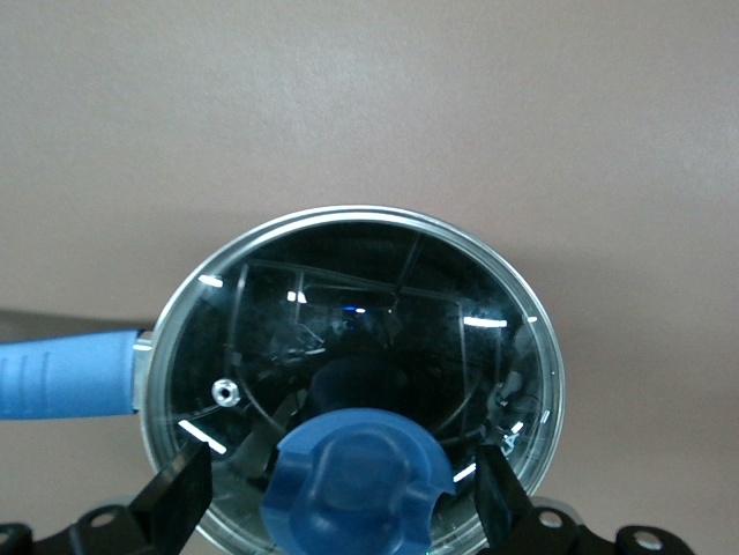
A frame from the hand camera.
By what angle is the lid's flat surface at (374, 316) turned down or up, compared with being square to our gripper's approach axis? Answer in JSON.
{"direction": "down", "degrees": 1}

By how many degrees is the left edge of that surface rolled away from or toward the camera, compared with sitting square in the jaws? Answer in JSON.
{"direction": "toward", "degrees": 7}

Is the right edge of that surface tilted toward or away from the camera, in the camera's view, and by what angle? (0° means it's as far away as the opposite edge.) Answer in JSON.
{"direction": "away", "degrees": 7}

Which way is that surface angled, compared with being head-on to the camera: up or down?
Down.

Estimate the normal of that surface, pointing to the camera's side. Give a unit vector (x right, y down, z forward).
(0.11, 0.10, -0.99)

